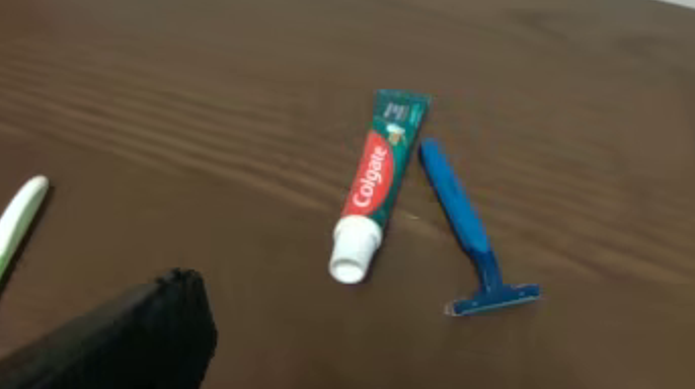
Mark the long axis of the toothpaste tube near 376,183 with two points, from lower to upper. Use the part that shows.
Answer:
343,282 and 407,89
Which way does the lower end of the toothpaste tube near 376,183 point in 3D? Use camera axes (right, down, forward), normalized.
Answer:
[-0.23, 0.64, -0.73]
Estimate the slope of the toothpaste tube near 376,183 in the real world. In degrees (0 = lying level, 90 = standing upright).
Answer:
3 degrees
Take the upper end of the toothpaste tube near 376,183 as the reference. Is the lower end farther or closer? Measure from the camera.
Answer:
closer
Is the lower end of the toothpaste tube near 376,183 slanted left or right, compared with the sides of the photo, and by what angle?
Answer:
19 degrees left
